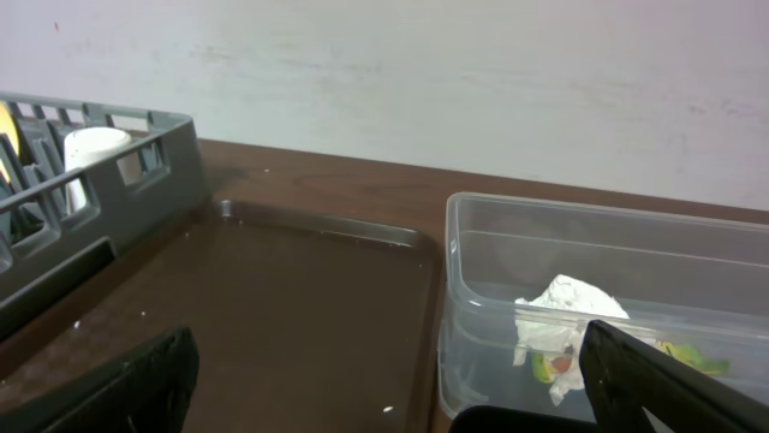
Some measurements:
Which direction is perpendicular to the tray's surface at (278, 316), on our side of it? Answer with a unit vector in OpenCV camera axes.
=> [0.05, -0.85, -0.52]
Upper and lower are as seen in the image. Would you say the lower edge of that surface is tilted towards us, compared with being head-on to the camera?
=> yes
